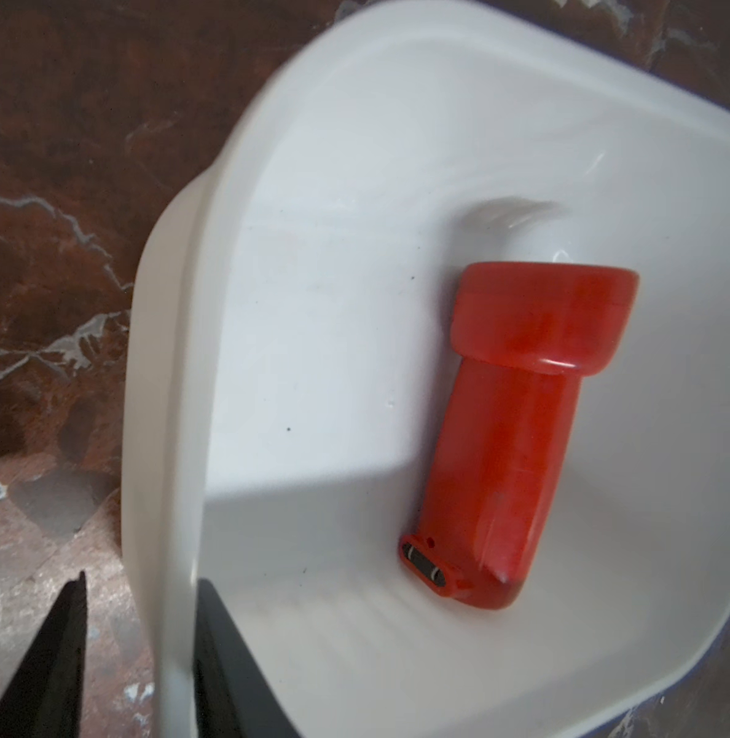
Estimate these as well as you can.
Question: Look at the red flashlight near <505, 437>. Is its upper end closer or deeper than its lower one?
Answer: closer

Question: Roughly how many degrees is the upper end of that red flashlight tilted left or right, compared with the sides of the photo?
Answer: 17 degrees right

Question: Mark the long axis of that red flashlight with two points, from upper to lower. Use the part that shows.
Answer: <559, 263> and <454, 602>

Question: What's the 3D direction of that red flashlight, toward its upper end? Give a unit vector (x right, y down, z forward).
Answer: (0.22, -0.97, -0.08)

